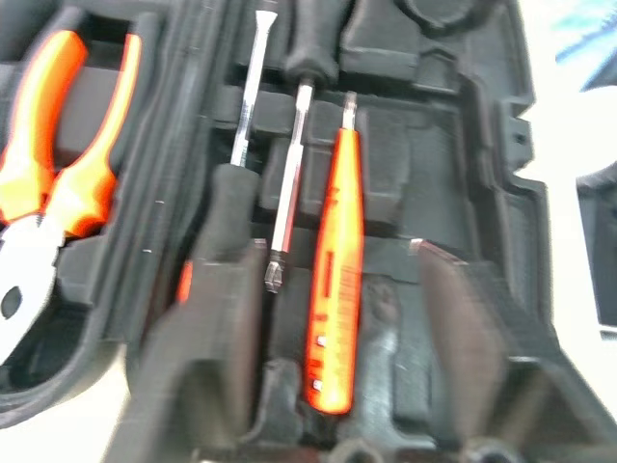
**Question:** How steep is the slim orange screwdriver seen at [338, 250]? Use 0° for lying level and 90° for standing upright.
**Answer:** 1 deg

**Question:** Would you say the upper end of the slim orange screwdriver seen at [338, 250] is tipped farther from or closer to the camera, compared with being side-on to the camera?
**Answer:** farther

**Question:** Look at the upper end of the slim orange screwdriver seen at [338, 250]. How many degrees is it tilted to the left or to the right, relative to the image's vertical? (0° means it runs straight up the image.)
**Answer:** 4 deg right

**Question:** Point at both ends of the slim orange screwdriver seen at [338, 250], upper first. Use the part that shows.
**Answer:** [350, 92] and [325, 413]

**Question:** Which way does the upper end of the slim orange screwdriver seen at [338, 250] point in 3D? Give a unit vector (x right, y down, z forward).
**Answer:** (0.10, -0.93, 0.34)

